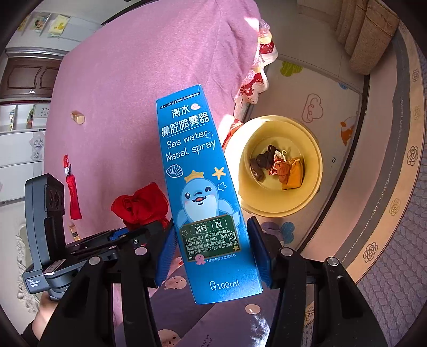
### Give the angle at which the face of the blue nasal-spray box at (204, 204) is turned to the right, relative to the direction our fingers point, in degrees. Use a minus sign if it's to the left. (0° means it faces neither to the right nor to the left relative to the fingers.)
-10

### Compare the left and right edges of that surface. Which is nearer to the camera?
right

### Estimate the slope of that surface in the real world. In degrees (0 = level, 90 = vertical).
30°

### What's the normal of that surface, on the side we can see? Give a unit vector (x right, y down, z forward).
[-0.14, -0.29, -0.95]

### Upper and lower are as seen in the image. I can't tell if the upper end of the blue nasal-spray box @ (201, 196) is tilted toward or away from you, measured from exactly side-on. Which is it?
away

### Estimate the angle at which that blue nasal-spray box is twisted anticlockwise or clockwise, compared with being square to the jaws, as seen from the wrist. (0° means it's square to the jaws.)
anticlockwise by 17°

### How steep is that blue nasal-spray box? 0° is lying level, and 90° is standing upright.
16°

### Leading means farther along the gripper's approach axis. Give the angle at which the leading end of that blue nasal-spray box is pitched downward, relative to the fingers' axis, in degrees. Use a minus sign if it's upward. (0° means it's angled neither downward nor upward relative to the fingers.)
-58

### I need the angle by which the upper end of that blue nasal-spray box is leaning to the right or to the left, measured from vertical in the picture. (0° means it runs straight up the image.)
left by 14°

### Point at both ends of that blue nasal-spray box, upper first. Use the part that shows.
(176, 89) and (230, 302)

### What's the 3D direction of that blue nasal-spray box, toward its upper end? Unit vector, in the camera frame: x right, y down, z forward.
[-0.26, -0.91, 0.32]

